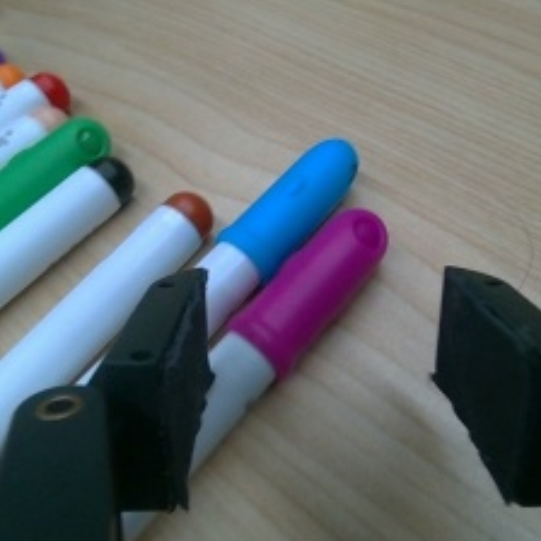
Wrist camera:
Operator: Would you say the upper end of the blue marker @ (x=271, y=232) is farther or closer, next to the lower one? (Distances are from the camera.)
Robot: farther
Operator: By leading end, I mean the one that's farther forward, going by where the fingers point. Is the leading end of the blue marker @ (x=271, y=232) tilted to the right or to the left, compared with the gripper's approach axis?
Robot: right
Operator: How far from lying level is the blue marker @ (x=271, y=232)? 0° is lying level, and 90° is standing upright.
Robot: 3 degrees
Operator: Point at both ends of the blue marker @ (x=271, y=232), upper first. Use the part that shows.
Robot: (x=350, y=144) and (x=194, y=319)
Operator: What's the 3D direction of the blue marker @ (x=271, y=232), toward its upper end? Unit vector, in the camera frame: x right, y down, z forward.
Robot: (0.61, -0.71, 0.35)
